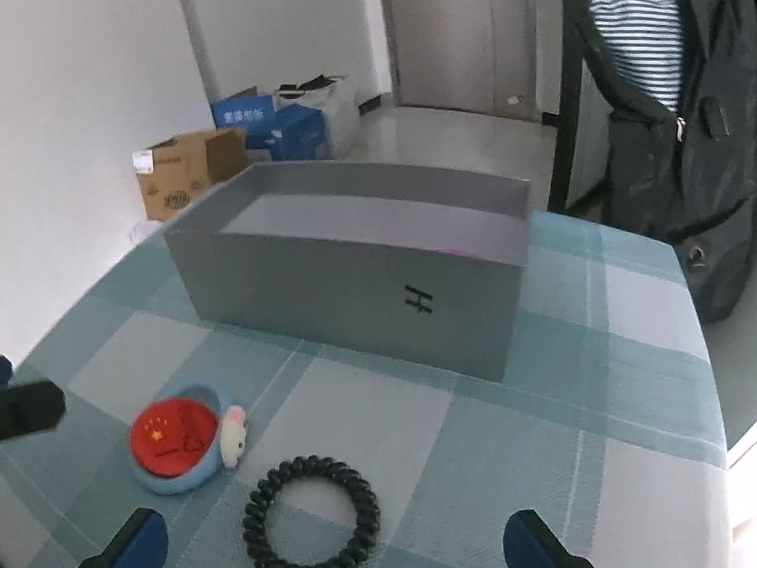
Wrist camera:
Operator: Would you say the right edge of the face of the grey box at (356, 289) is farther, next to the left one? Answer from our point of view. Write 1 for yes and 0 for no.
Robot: 0
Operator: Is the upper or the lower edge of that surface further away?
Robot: The lower edge
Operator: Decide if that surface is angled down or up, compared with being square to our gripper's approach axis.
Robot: Down
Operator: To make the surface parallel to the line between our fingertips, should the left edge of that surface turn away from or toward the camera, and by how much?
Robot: Turn it 23° toward the camera
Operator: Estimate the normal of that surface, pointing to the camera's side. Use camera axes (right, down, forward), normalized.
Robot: [-0.33, 0.57, -0.75]
